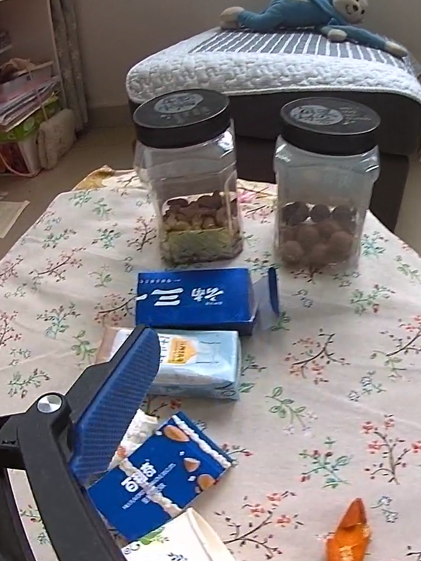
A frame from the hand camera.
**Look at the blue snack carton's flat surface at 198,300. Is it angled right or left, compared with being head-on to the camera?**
Left.

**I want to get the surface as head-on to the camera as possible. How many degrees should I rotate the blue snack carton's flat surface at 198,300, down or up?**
Turn it down by 29°.

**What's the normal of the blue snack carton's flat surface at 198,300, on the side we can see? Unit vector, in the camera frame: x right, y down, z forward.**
[-0.13, -0.53, -0.84]

